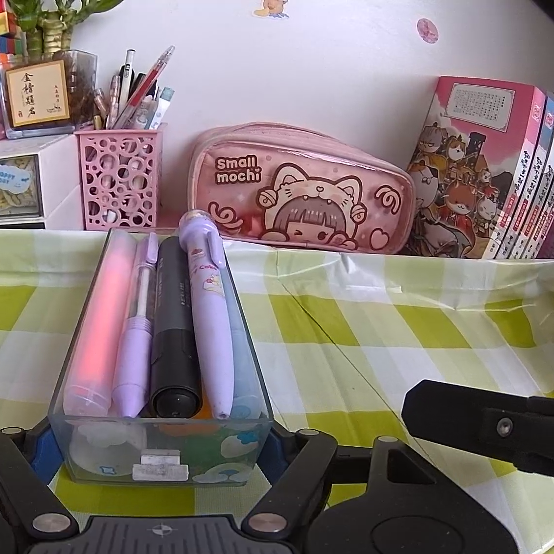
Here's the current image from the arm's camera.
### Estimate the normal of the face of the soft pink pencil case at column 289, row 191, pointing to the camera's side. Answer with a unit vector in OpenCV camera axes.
x=0.21, y=0.47, z=-0.86

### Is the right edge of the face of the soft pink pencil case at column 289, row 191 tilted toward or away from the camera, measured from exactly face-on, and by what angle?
15 degrees away.

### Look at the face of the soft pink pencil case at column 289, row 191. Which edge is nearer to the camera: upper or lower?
Upper.

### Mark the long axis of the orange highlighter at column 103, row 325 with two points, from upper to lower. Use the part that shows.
column 128, row 232 and column 81, row 418

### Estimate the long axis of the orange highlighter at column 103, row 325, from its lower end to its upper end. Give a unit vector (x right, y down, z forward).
x=-0.24, y=-0.48, z=0.85

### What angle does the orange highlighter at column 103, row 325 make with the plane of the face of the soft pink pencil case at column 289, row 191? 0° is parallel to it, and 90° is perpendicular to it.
88 degrees.

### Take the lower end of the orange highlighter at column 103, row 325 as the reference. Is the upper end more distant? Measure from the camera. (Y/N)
Y

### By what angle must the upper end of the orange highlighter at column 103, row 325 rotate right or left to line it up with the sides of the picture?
Turn it 14 degrees left.

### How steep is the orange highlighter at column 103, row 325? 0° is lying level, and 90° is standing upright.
1 degree.

